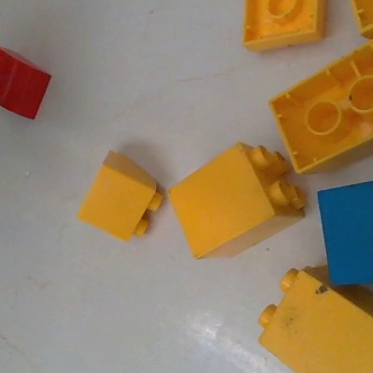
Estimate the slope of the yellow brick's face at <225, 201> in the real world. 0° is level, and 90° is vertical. 1°
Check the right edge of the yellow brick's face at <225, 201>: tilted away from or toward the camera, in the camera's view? toward the camera
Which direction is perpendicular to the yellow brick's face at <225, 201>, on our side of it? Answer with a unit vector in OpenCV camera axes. (-0.55, -0.08, -0.83)
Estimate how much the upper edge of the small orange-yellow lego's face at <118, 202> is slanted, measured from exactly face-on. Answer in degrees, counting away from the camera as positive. -19
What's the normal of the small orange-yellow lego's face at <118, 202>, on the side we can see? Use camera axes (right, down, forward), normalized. (0.04, 0.29, -0.96)
